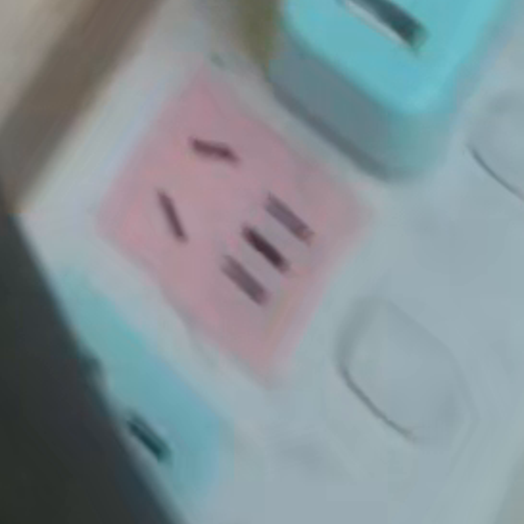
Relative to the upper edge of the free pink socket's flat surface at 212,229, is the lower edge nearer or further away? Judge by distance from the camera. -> Nearer.
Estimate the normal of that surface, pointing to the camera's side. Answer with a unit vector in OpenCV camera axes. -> [0.02, -0.17, -0.98]
